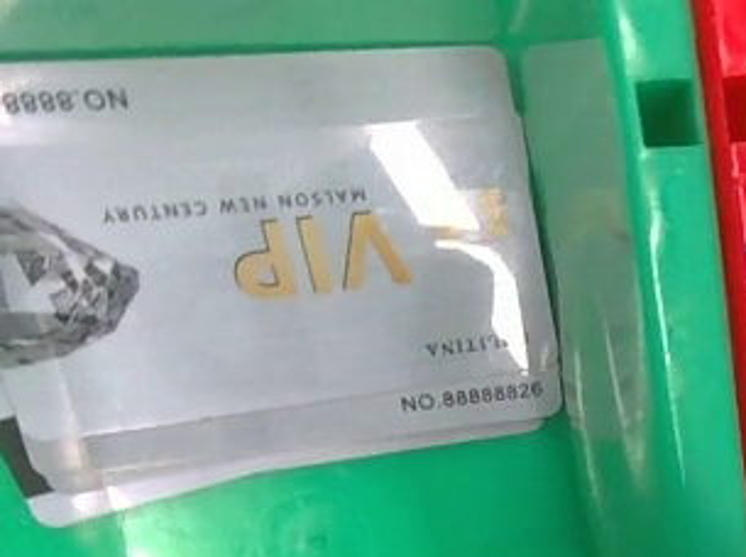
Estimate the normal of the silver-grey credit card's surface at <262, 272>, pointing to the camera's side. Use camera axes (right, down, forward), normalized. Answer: (-0.06, 0.01, -1.00)
